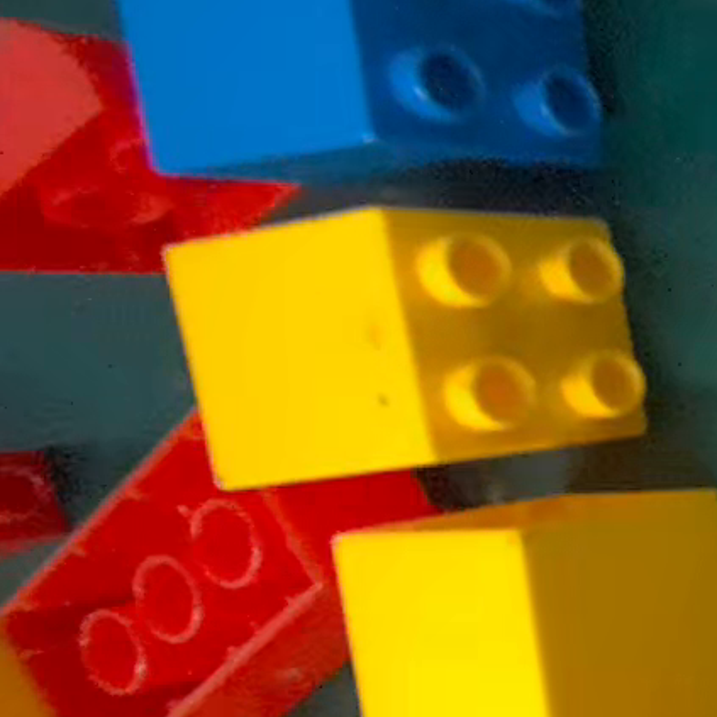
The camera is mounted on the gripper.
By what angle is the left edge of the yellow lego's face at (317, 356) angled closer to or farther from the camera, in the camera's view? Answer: 57° farther
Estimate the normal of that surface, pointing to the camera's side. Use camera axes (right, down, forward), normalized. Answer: x=-0.82, y=0.10, z=-0.56
